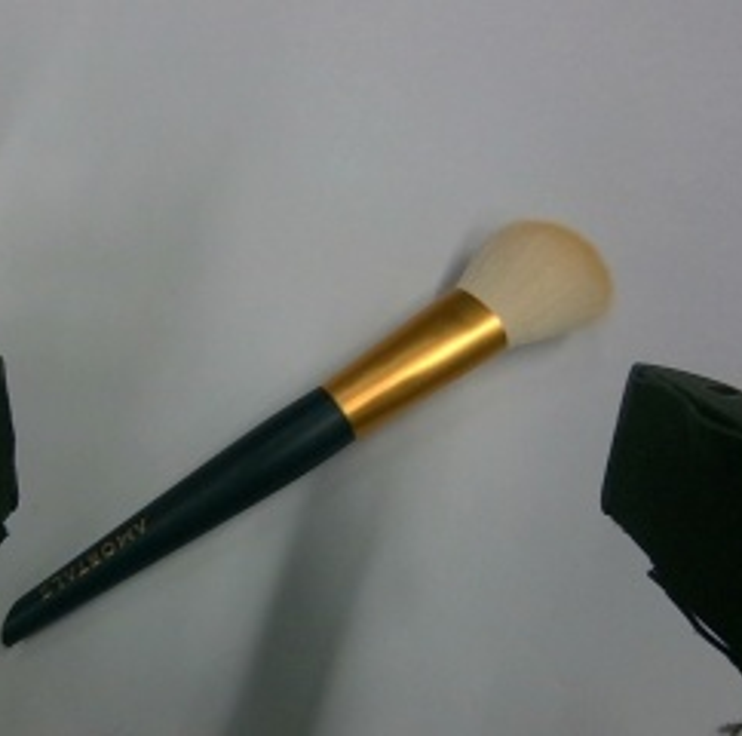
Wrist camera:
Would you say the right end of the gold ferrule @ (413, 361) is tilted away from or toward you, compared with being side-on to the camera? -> Away.
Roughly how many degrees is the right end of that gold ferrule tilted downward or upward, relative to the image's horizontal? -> Up by 35°.
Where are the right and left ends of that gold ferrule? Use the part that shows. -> (489, 307) and (341, 412)
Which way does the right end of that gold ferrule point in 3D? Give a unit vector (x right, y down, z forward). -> (0.79, -0.57, 0.22)
